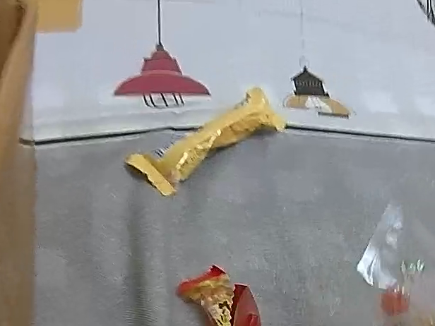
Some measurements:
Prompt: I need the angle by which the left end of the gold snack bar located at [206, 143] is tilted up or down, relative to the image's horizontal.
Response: 34° down

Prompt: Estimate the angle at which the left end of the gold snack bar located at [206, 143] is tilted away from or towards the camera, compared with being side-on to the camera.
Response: 30° towards

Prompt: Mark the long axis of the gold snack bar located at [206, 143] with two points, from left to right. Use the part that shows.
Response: [141, 188] and [272, 99]

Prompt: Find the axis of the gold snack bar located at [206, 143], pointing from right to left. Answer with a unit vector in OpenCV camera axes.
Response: (-0.71, 0.51, -0.49)

